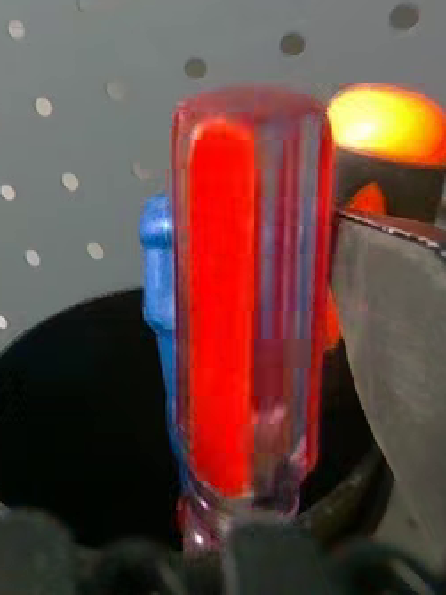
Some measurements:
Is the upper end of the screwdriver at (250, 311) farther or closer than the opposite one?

Closer

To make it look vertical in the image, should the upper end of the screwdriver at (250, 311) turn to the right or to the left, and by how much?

0°

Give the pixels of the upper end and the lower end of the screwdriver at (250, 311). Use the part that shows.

(249, 87) and (249, 561)

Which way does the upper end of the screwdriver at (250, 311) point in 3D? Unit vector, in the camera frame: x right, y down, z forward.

[0.00, -0.87, -0.50]

